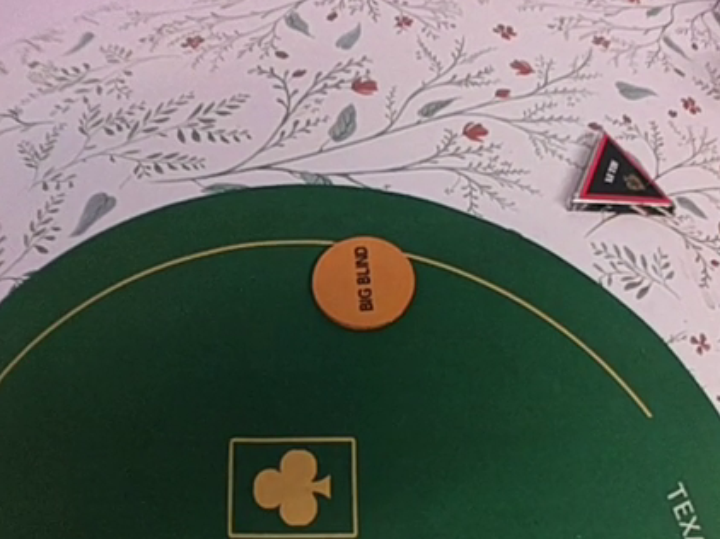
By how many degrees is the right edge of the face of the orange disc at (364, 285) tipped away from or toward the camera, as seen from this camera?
Away by 1 degree
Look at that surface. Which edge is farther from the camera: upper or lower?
Upper
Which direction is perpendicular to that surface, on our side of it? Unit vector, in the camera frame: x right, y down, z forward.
x=0.01, y=-0.47, z=-0.89
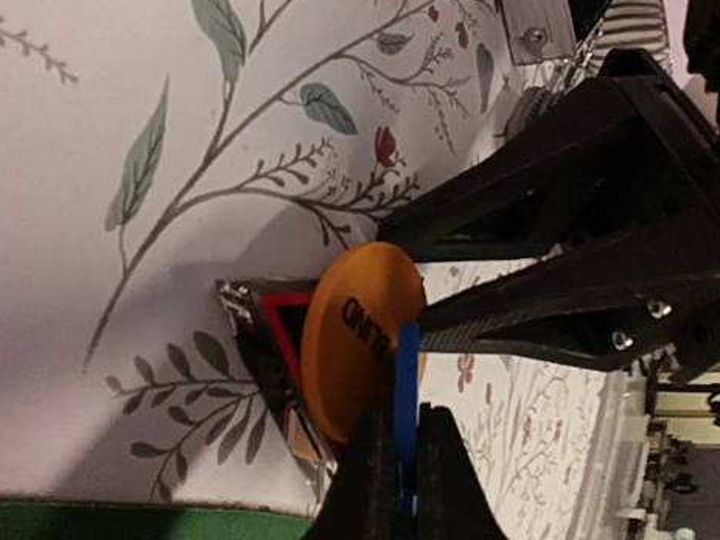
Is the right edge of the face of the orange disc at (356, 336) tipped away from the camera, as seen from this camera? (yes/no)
Yes
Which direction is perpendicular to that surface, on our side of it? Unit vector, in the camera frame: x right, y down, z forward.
x=0.77, y=-0.13, z=-0.62
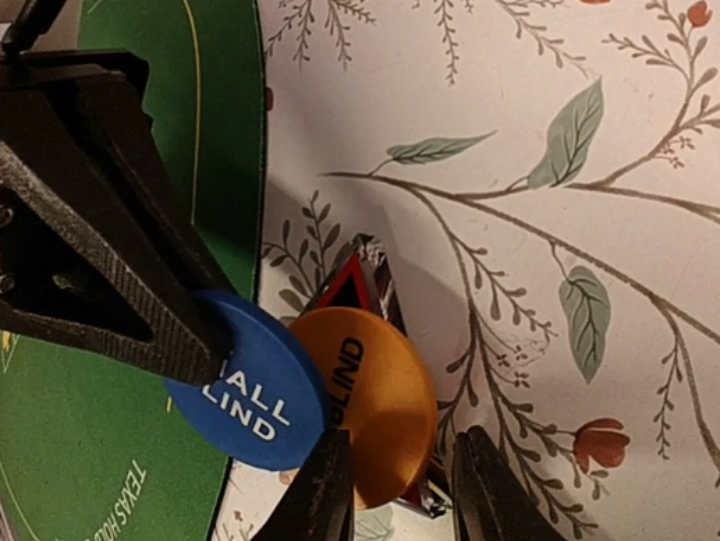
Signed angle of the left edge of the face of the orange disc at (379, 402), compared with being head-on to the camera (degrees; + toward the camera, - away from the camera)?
-25
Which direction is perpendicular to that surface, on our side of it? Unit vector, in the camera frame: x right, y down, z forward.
x=-0.46, y=-0.15, z=-0.88
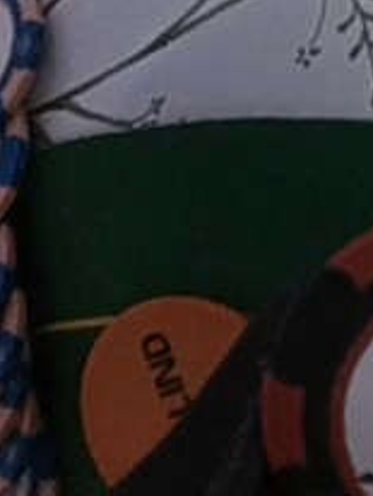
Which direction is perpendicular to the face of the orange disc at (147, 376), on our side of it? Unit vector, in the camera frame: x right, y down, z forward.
x=-0.53, y=0.01, z=-0.85
